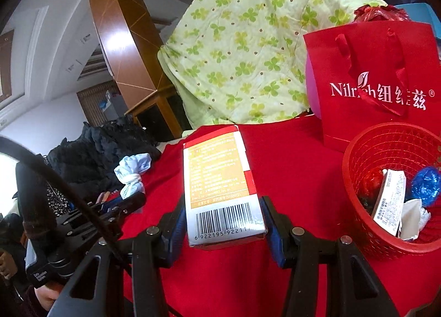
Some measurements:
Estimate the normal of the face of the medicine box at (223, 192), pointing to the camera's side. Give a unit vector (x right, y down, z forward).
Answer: [-0.22, -0.48, -0.85]
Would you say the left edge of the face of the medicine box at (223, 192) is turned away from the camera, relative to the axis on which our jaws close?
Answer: yes
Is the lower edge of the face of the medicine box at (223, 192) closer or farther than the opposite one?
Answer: closer
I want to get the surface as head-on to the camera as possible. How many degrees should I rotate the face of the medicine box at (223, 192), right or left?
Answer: turn it 13° right
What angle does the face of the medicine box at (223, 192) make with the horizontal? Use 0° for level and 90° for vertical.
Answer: 34°
